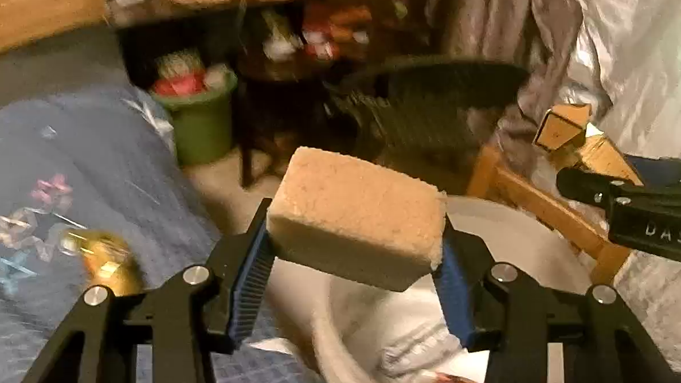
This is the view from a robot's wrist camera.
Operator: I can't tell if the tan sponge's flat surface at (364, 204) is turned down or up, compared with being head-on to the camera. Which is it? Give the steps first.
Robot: Normal (right, down, forward): [0.14, -0.53, -0.84]
Result: up
